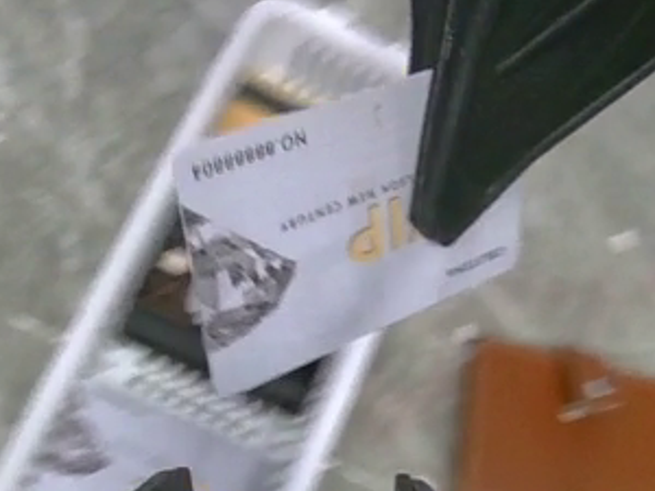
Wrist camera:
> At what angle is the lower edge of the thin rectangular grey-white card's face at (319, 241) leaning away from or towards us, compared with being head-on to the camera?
Away by 20 deg.
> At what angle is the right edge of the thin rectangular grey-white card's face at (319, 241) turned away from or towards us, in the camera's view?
Away by 36 deg.
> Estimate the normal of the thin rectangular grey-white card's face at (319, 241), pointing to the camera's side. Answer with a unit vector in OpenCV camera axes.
x=0.57, y=0.28, z=-0.77
